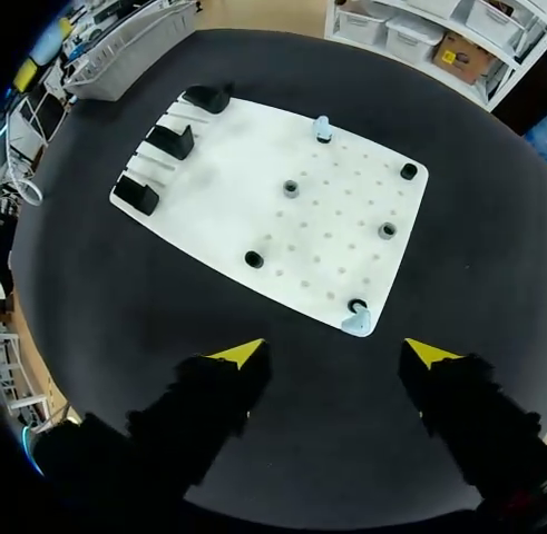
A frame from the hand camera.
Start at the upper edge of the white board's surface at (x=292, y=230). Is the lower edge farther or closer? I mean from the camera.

closer

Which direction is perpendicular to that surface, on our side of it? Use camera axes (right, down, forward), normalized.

x=-0.16, y=-0.13, z=-0.98

